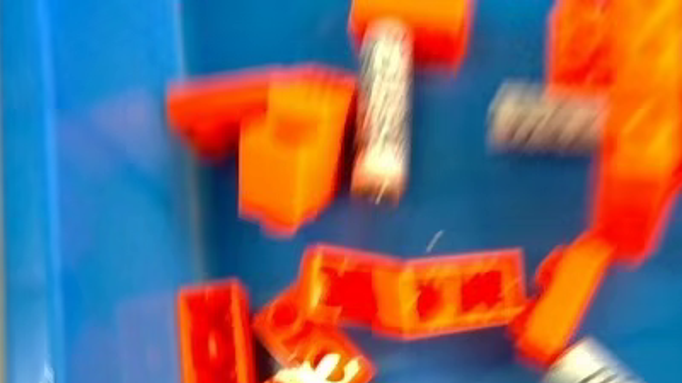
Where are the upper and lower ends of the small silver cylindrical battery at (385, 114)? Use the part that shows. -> (392, 19) and (378, 201)
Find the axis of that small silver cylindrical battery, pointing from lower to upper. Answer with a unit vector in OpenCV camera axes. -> x=0.10, y=-0.86, z=0.49
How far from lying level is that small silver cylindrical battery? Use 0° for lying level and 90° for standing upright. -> 1 degree
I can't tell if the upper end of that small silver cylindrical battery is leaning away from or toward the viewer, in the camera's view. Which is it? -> Away
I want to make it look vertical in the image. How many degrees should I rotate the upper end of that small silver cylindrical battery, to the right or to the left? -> Turn it 4 degrees left
